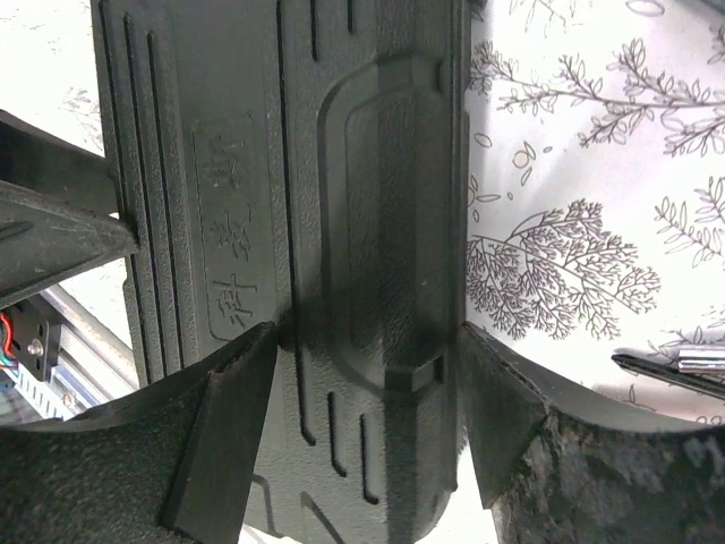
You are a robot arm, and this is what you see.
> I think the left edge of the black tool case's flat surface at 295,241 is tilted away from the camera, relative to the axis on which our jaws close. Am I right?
yes
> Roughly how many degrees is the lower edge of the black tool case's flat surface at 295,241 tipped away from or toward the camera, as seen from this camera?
away by 9°
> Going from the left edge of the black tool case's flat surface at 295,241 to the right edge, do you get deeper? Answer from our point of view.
no
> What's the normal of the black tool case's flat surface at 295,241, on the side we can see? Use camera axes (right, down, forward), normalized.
(-0.50, 0.18, -0.85)
